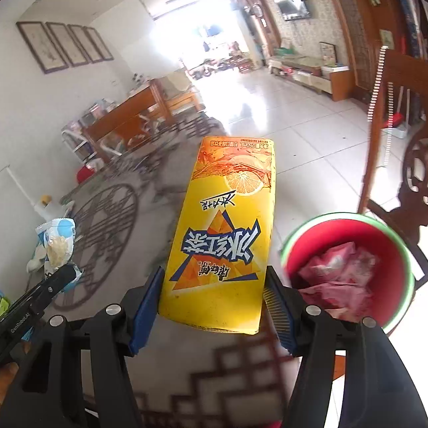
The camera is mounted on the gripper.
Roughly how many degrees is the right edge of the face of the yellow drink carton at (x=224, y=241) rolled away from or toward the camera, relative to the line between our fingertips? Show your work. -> Normal (right, down, forward): x=-0.12, y=-0.47, z=-0.87
Line between the fingertips: x=1.00, y=0.00, z=0.01
Result: Toward by 8°.
